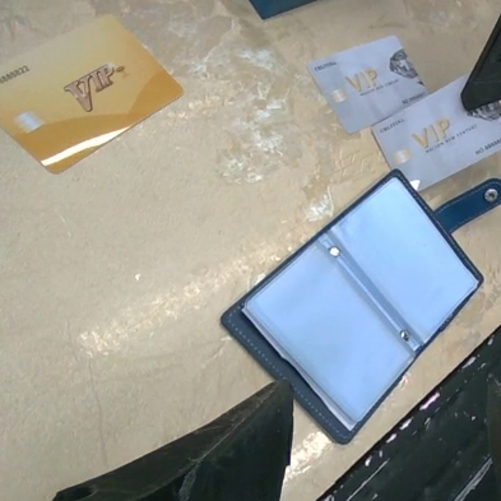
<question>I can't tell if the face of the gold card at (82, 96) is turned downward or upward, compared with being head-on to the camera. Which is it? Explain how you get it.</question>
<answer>Normal (right, down, forward): x=0.22, y=-0.28, z=-0.93
Result: Upward</answer>
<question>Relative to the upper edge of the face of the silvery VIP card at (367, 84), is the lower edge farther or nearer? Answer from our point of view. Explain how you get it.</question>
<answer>Normal (right, down, forward): x=0.23, y=-0.27, z=-0.93
Result: Nearer</answer>
